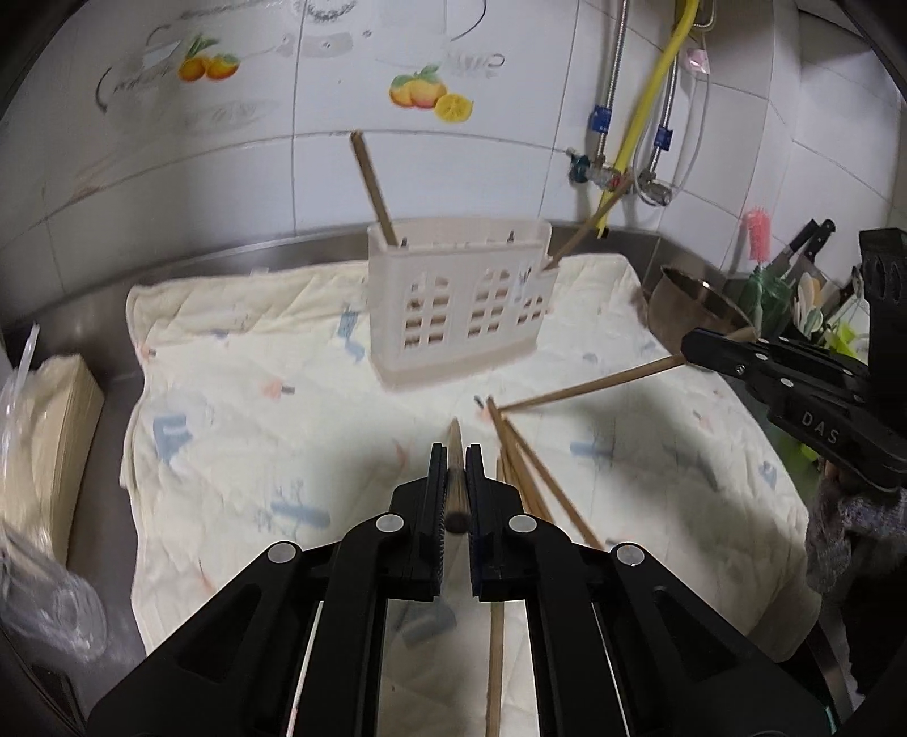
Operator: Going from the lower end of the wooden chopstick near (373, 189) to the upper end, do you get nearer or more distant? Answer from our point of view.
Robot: nearer
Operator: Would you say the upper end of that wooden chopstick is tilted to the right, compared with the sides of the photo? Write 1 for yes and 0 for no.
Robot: 0
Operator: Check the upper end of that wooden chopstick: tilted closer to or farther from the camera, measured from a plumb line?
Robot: closer
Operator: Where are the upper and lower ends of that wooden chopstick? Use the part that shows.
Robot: (354, 130) and (393, 248)
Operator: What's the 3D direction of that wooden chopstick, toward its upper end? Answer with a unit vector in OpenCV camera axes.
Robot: (-0.12, -0.45, -0.88)
